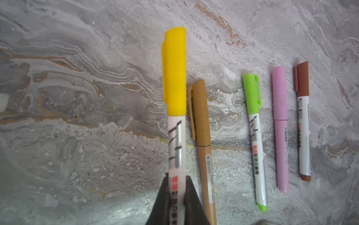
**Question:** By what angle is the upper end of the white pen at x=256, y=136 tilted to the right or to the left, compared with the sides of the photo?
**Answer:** 5 degrees left

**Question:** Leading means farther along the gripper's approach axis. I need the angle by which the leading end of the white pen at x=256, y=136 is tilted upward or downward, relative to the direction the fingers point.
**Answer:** 63 degrees up

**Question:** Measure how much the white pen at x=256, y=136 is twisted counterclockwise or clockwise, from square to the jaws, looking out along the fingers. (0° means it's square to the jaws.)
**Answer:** 6 degrees CCW

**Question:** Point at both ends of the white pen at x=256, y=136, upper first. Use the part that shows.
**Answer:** x=250, y=73 and x=262, y=211

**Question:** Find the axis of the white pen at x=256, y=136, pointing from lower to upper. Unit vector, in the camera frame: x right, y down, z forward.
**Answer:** [-0.10, -1.00, -0.01]

